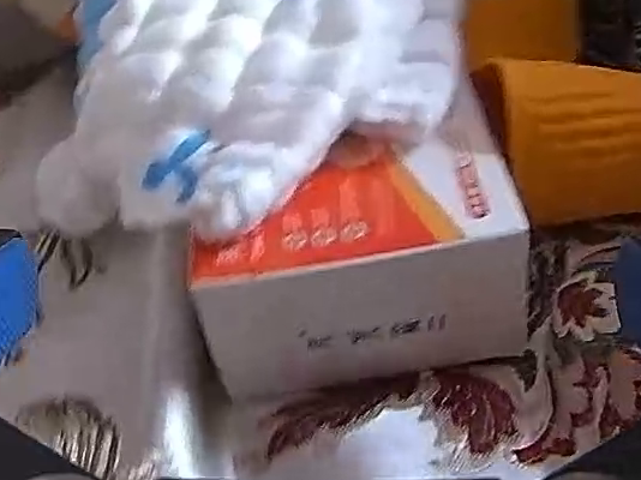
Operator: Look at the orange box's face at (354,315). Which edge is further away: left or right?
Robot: The right edge.
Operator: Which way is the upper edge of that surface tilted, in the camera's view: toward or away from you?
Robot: Toward me.
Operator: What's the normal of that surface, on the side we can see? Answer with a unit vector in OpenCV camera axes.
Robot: x=0.08, y=0.61, z=-0.79
